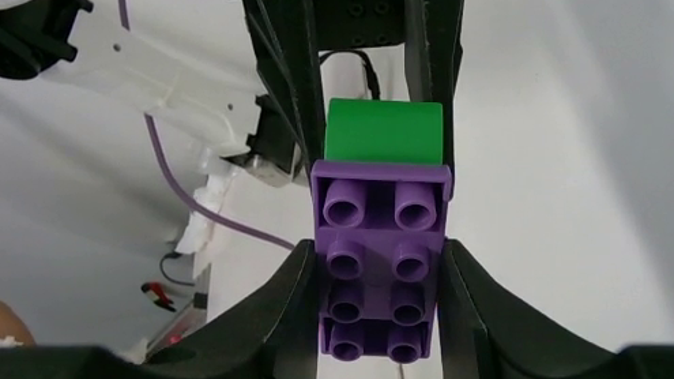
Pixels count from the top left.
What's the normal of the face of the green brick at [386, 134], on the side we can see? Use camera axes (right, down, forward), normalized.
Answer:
[-0.02, -0.39, -0.92]
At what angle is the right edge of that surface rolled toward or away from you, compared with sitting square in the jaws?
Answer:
Away from me by 4 deg.
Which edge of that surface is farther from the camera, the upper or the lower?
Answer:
The upper edge.
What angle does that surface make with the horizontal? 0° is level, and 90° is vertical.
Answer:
56 deg.
